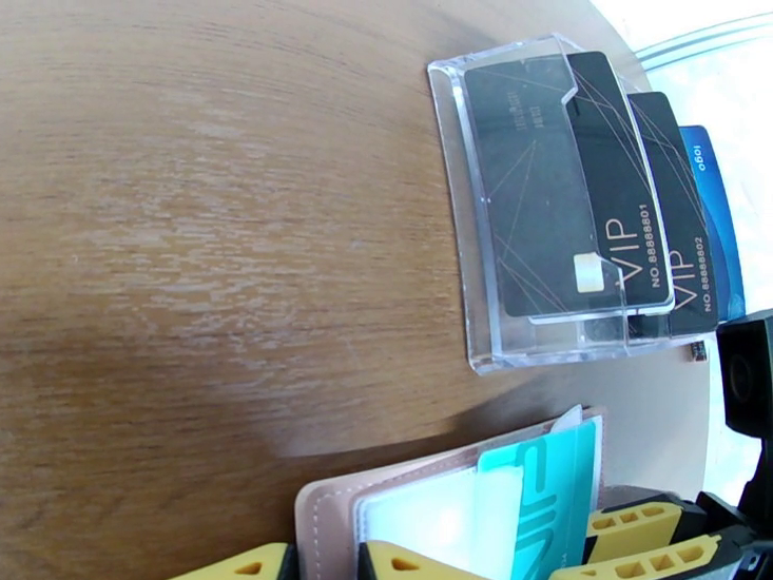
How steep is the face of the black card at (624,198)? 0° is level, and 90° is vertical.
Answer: 53°
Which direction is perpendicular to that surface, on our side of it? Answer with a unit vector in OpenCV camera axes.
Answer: (-0.24, -0.06, -0.97)
